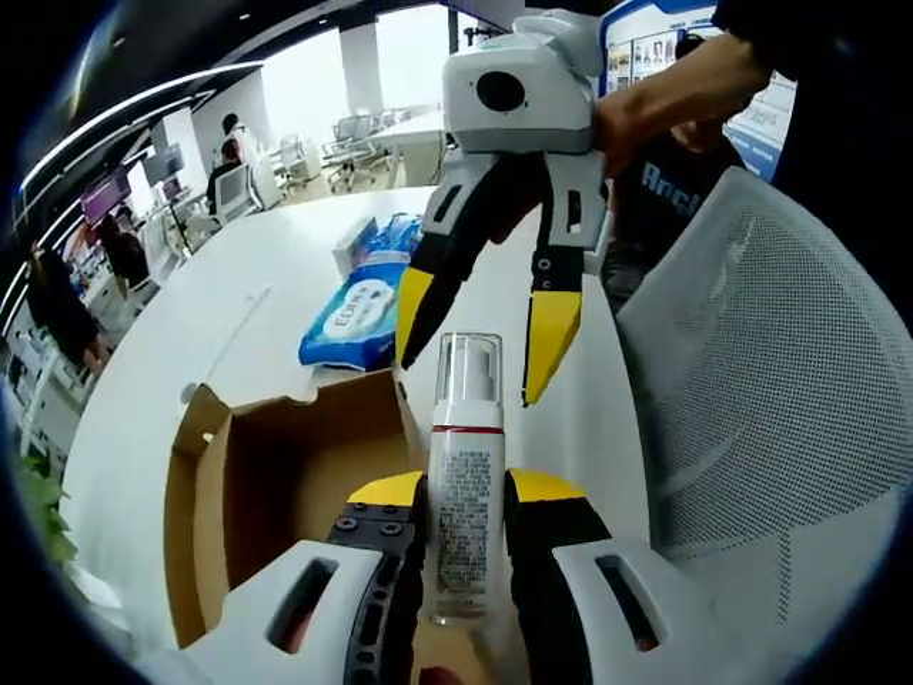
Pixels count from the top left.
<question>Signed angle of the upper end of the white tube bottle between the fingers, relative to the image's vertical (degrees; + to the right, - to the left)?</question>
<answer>3</answer>
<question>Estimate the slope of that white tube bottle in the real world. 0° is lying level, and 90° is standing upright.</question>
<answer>12 degrees</answer>
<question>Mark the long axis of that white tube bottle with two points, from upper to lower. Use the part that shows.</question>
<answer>(x=472, y=333) and (x=457, y=626)</answer>
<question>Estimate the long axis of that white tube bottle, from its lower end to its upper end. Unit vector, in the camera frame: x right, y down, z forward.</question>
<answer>[0.06, -0.86, 0.51]</answer>
